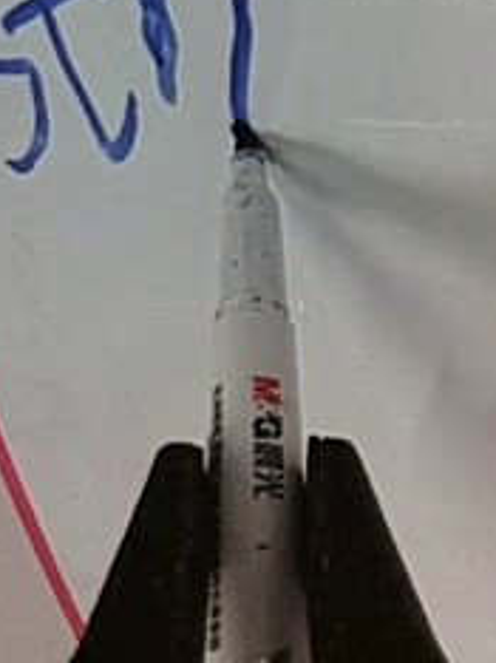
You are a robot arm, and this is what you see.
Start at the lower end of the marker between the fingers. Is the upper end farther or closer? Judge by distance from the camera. Farther
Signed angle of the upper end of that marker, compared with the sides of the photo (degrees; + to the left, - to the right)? 1
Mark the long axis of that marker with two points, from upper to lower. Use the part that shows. (248, 123) and (261, 662)
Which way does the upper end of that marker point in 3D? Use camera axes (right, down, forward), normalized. [-0.01, -0.72, 0.70]
